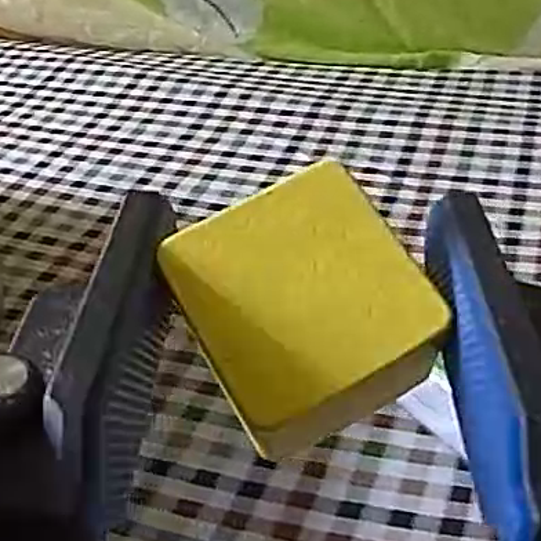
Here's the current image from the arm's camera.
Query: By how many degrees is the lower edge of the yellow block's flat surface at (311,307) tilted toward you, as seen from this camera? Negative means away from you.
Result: 18
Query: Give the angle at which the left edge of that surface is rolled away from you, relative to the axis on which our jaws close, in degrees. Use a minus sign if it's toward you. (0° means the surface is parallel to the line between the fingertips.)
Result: 3
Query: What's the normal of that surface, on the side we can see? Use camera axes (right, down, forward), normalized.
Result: x=-0.08, y=-0.35, z=-0.93
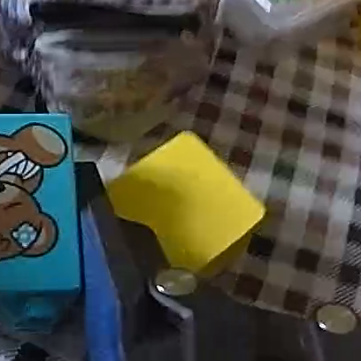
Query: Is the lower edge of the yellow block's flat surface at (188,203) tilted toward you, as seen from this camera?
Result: yes
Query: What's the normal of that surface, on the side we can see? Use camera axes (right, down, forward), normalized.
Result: x=0.14, y=-0.48, z=-0.87
